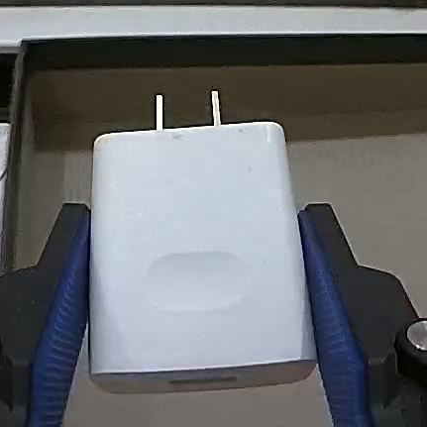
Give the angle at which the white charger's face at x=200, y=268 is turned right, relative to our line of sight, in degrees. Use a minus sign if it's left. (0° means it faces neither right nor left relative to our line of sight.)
-4

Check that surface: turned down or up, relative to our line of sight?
Up

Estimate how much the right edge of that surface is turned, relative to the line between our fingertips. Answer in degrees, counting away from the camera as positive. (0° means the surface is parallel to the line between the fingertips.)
-6

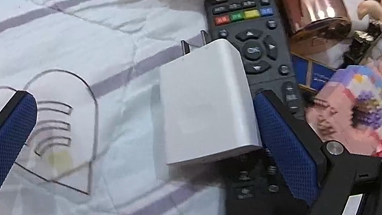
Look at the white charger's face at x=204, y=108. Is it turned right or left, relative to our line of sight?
Left

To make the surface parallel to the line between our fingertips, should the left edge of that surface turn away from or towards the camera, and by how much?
Turn it towards the camera by 41°

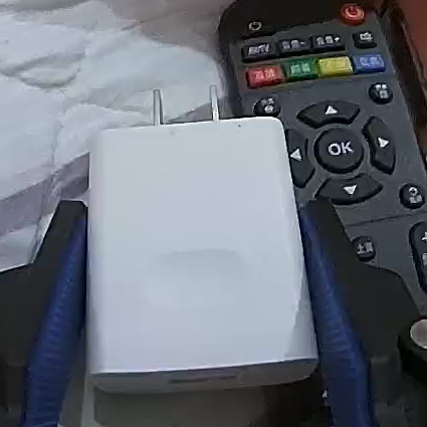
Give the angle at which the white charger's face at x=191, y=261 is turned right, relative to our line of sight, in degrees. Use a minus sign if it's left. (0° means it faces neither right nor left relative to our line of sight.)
-2

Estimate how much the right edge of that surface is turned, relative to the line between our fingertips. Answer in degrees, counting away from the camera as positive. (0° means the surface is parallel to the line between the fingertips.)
-3

